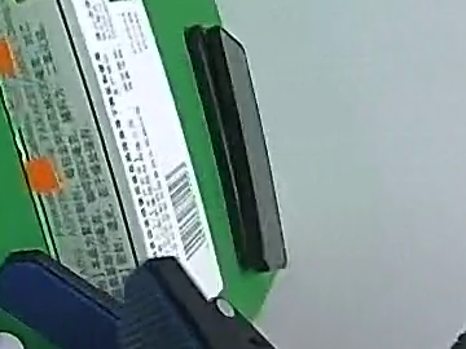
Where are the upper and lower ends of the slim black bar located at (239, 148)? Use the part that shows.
(206, 22) and (265, 275)

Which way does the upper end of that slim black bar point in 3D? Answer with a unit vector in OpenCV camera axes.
(-0.24, -0.96, 0.11)

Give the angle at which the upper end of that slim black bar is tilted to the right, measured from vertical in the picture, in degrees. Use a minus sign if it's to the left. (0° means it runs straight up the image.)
-13

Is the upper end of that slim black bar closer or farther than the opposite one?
Farther.

